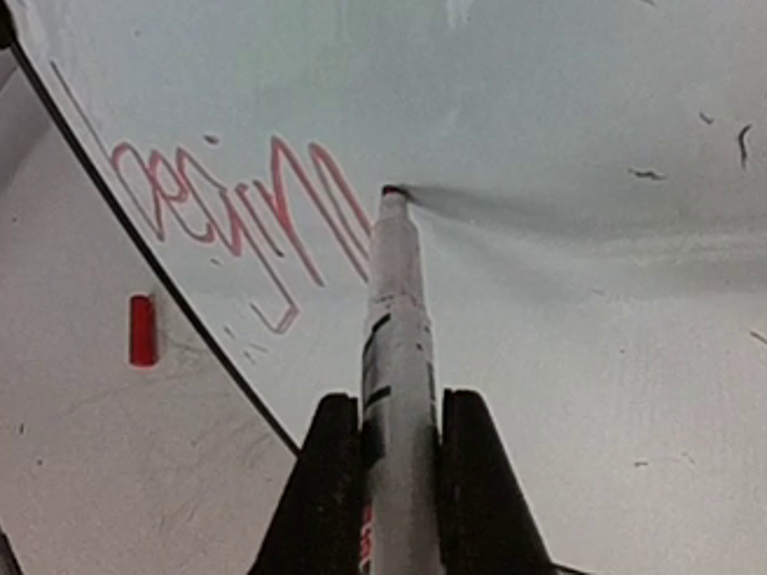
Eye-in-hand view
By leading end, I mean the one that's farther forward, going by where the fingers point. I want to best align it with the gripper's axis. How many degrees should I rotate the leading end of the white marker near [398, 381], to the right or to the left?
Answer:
turn it to the right by 1°
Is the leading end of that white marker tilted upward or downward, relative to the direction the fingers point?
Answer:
downward
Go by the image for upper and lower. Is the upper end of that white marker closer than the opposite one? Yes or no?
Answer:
no
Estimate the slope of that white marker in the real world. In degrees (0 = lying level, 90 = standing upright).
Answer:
31°
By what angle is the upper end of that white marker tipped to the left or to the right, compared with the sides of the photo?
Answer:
0°
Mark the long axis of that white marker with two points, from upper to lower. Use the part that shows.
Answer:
[397, 188] and [400, 574]
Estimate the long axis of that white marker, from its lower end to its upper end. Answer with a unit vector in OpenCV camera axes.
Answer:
[0.01, -0.53, 0.85]
